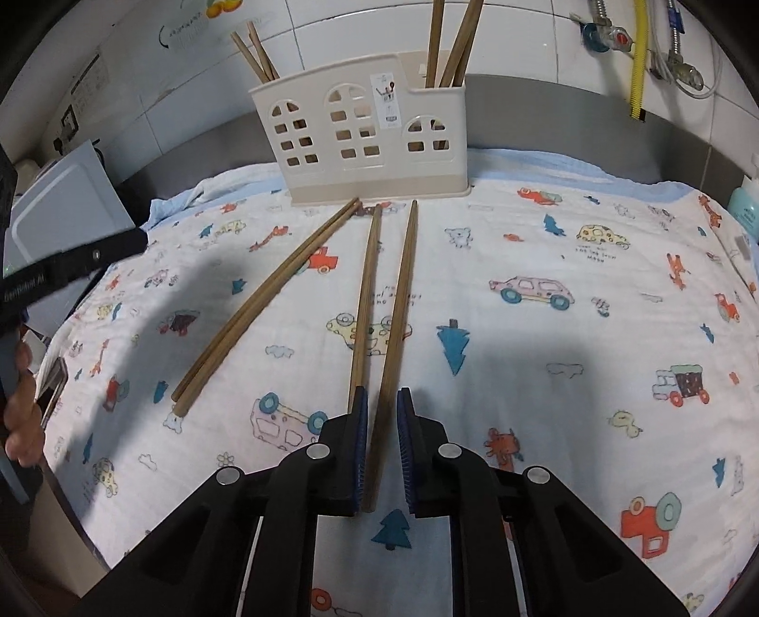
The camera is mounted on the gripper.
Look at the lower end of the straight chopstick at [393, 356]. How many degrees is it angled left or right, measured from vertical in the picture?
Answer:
9 degrees left
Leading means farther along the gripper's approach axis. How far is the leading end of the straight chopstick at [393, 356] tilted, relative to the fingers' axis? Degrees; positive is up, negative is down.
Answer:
39
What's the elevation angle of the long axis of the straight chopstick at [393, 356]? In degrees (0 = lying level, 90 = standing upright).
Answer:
1 degree
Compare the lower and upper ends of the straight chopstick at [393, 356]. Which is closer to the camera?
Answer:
the lower end
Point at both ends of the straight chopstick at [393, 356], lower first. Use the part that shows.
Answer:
[366, 512] and [416, 200]
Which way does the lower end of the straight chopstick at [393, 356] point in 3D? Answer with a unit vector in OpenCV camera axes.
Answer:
[-0.16, 0.77, -0.62]
